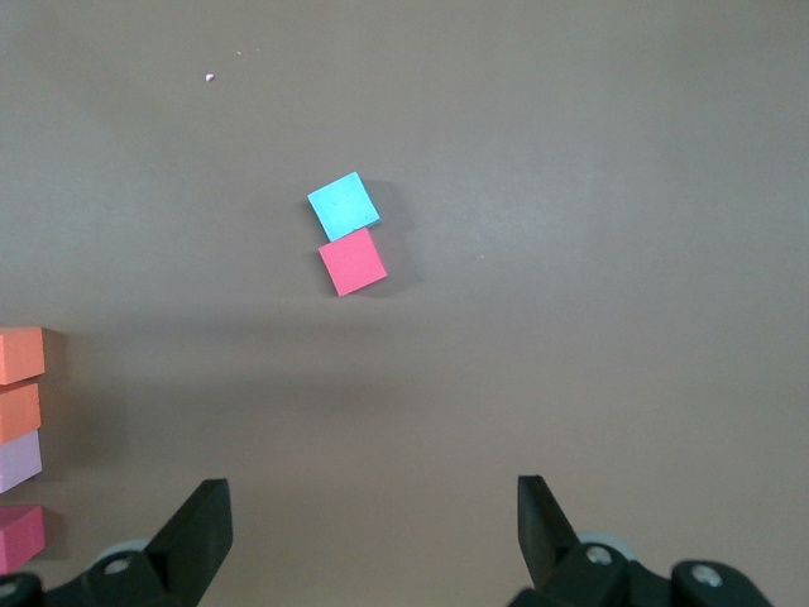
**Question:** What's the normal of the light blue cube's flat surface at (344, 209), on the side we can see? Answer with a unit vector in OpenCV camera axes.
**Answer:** [-0.01, 0.10, -0.99]

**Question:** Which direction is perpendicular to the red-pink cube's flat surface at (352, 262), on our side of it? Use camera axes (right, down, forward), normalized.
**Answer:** [-0.02, 0.11, -0.99]

